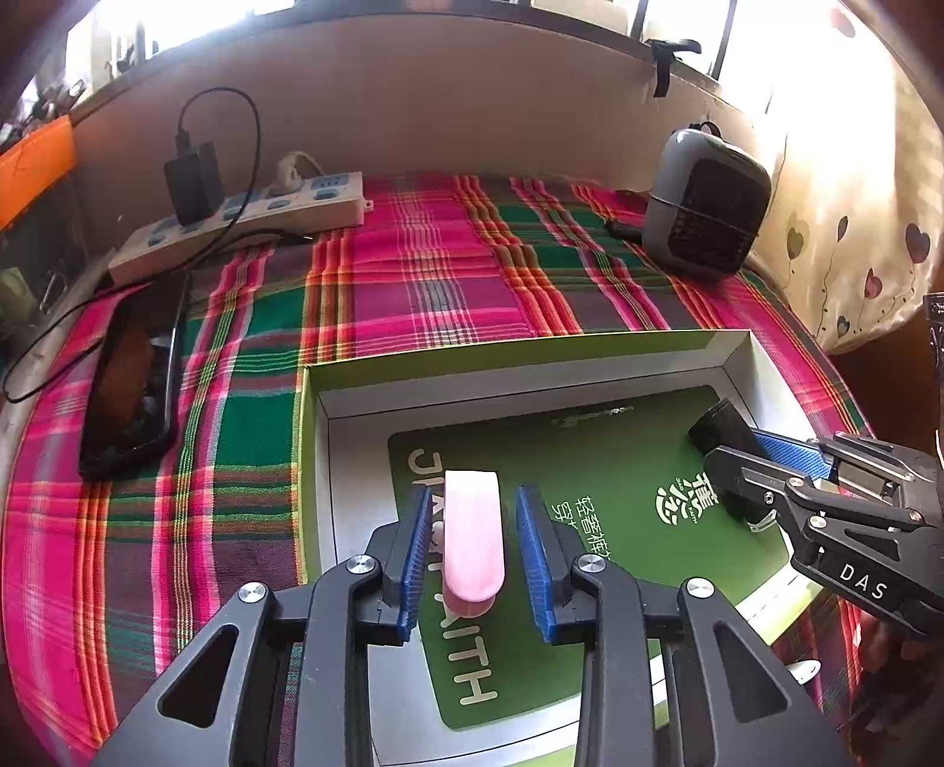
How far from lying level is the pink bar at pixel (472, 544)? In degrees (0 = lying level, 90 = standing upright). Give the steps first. Ends: upper (467, 470); lower (477, 618)
Axis, lower to upper (right, down, forward): x=-0.06, y=-0.76, z=0.65
Up: x=0.11, y=-0.63, z=-0.77
Result: 2 deg
